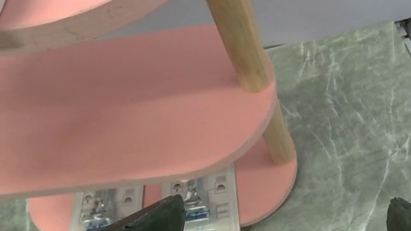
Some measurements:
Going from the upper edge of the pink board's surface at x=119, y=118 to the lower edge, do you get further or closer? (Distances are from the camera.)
closer
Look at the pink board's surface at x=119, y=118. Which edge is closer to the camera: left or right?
right
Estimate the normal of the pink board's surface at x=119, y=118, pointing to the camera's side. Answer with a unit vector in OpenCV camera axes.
x=-0.33, y=-0.53, z=-0.78
